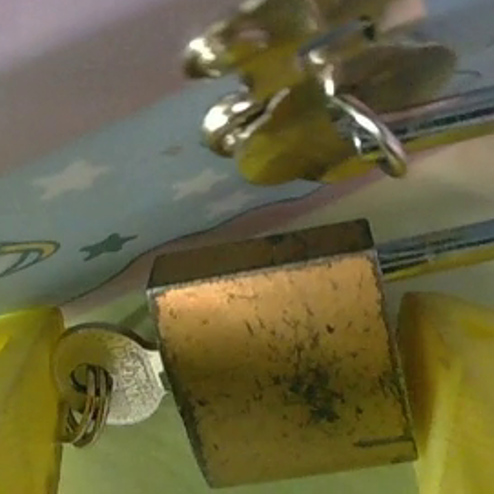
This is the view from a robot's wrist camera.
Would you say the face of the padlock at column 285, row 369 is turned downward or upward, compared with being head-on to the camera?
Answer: down
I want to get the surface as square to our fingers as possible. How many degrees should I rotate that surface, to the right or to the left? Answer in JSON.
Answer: {"turn": "right", "degrees": 4}
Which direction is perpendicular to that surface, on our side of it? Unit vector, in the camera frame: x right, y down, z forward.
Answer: [-0.04, 0.43, -0.90]
